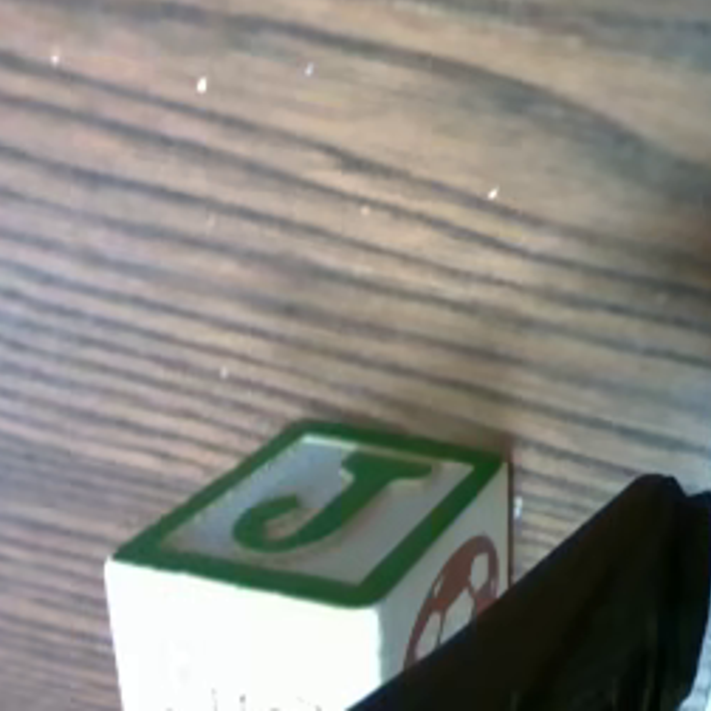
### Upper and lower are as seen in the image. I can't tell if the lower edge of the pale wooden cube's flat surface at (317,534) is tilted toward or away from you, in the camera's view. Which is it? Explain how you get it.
Normal (right, down, forward): x=-0.08, y=-0.89, z=-0.46
Result: Toward.

